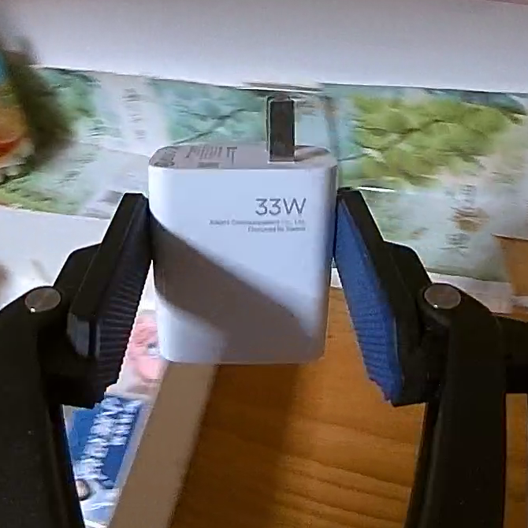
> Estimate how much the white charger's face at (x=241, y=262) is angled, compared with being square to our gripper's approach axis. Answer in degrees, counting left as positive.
2
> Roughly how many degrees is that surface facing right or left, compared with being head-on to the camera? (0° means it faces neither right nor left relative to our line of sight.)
left by 2°
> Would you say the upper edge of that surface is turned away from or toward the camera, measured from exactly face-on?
toward the camera
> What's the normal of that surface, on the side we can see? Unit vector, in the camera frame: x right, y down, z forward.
(0.01, 0.47, -0.88)
